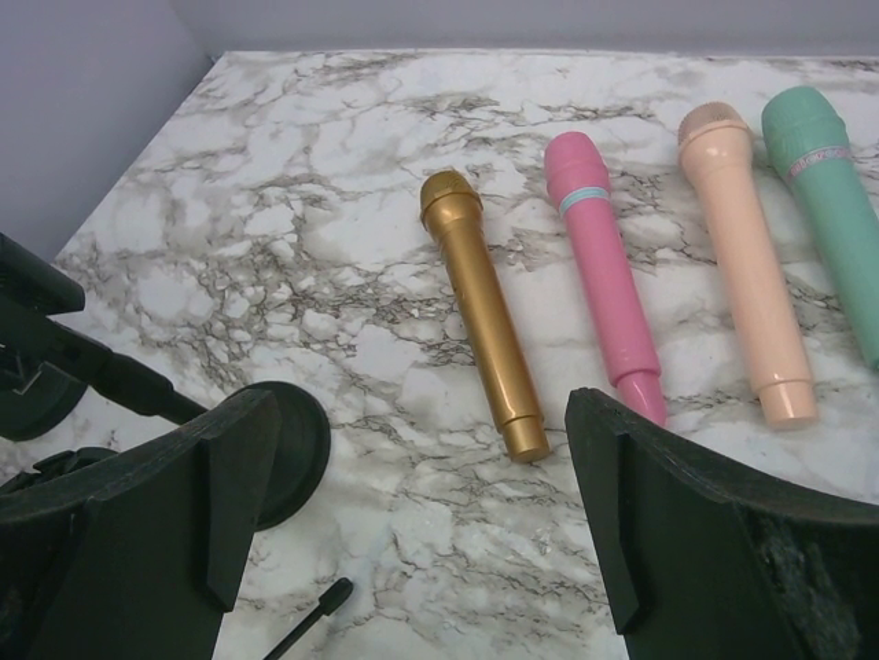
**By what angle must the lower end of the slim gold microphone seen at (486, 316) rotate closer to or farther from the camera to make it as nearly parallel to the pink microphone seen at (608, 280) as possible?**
turn it 2 degrees farther from the camera

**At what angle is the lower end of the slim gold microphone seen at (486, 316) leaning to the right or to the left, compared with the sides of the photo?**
17 degrees right

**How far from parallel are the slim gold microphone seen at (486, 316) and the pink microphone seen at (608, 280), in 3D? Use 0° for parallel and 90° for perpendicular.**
8 degrees

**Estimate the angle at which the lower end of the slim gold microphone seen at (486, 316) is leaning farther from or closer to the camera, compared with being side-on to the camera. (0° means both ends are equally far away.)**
32 degrees closer

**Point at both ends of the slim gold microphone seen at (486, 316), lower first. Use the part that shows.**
(531, 462) and (440, 171)

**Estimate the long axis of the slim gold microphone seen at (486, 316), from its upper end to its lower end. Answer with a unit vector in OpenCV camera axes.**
(0.22, 0.84, -0.50)

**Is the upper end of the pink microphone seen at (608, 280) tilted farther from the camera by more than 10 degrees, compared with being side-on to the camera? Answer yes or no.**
yes

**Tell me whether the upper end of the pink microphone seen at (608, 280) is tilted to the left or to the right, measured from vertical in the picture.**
left

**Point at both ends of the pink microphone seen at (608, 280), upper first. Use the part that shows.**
(565, 132) and (650, 428)

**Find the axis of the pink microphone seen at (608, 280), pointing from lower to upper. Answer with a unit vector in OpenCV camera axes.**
(-0.10, -0.88, 0.46)

